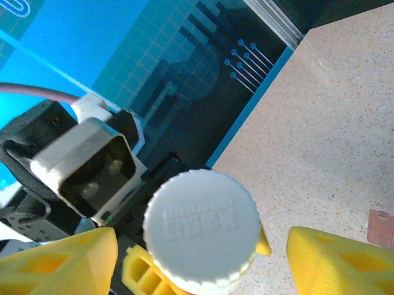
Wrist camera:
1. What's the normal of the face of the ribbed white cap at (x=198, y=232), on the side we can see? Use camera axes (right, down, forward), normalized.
[-0.02, -0.56, -0.83]
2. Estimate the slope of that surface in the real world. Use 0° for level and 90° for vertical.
54°
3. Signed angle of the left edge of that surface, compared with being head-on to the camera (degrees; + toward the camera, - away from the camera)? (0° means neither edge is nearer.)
-1
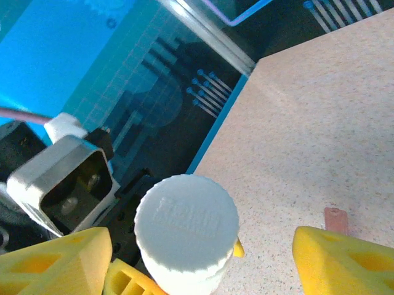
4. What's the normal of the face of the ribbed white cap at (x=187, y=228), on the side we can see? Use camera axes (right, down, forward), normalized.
[0.05, -0.62, -0.78]
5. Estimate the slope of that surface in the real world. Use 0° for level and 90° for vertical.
55°
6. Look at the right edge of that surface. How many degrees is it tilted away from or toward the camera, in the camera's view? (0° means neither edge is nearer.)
1° away
